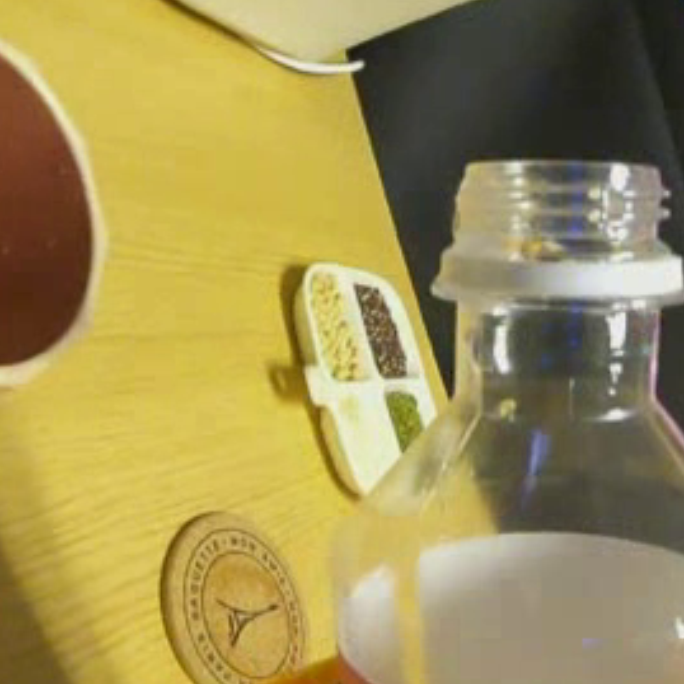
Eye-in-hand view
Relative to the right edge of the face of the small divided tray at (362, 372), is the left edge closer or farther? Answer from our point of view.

closer

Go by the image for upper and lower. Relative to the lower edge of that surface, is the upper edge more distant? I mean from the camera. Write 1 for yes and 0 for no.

1

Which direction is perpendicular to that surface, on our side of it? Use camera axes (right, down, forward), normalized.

(0.81, -0.38, -0.46)

